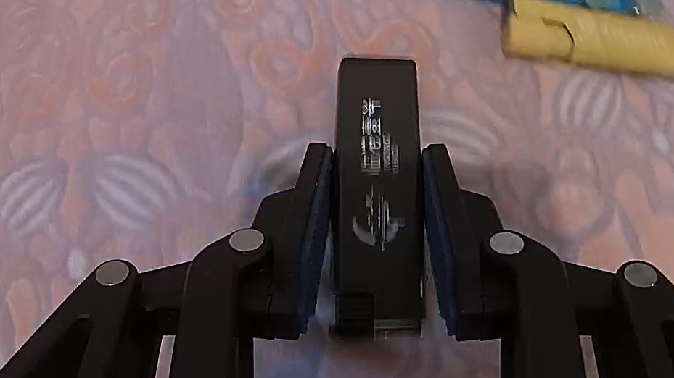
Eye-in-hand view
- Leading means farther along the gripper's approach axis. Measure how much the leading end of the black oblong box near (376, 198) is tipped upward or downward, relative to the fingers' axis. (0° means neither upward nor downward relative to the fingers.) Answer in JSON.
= {"direction": "up", "degrees": 42}
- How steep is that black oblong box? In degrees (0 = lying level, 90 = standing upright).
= 2°
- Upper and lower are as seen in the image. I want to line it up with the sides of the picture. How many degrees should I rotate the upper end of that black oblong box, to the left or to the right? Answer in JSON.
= {"turn": "right", "degrees": 1}
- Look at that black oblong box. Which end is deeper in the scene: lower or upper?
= upper
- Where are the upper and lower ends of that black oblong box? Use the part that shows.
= (373, 56) and (378, 337)
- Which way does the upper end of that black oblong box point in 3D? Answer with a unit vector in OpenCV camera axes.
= [0.02, -0.97, 0.24]
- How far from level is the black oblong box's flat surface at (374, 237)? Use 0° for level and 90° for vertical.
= 5°
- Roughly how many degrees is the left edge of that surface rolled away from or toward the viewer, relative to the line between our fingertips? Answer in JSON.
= {"direction": "away", "degrees": 1}
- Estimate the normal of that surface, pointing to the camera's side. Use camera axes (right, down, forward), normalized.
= [-0.07, -0.21, -0.98]
